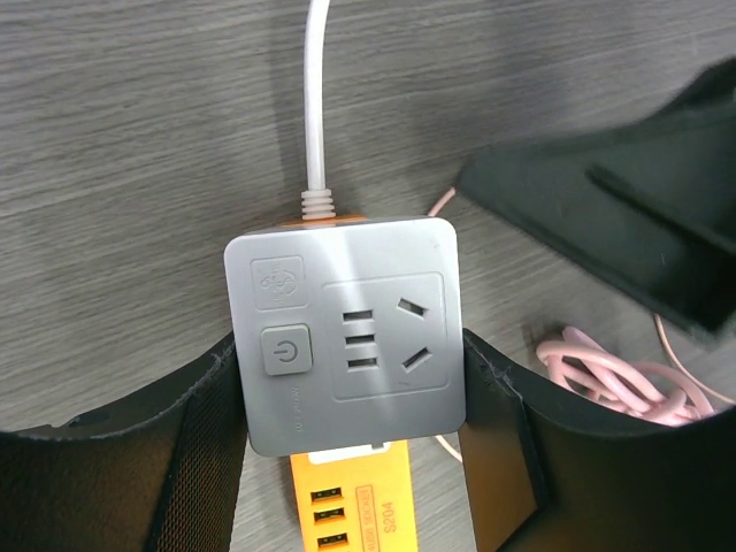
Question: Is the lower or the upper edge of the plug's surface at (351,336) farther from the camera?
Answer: Lower

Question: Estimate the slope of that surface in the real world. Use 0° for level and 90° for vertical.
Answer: 17 degrees

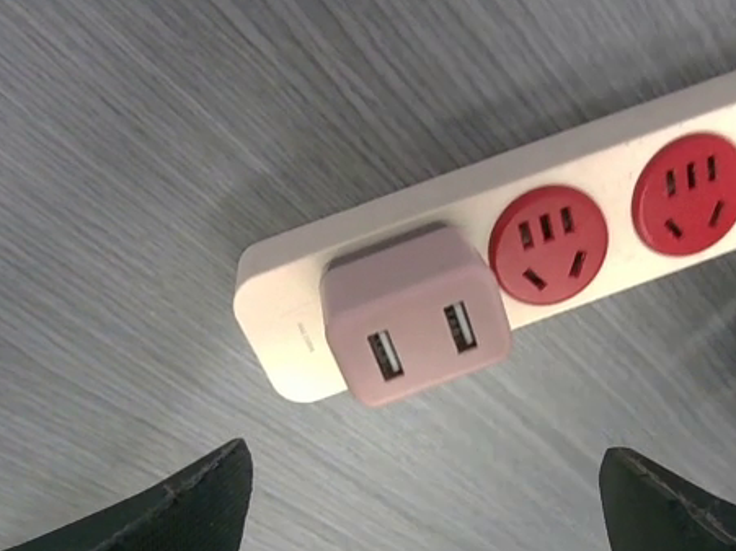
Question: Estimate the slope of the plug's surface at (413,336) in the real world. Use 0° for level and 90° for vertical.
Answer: 9 degrees

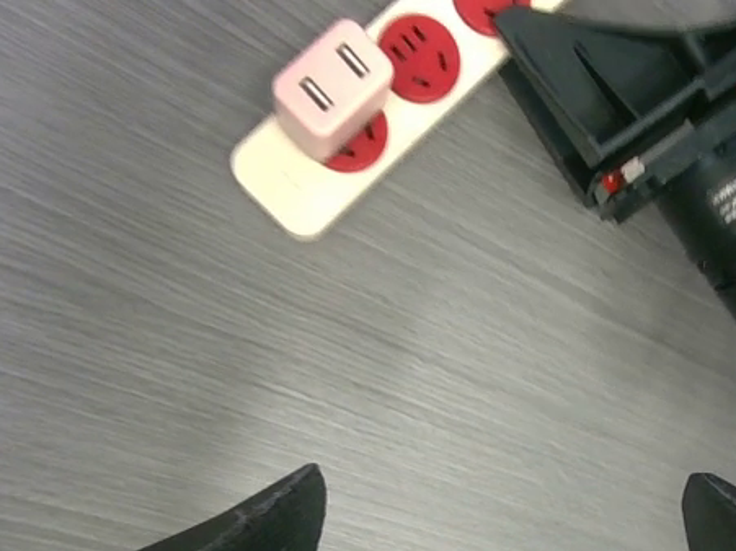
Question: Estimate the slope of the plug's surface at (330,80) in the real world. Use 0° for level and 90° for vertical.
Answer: 3 degrees

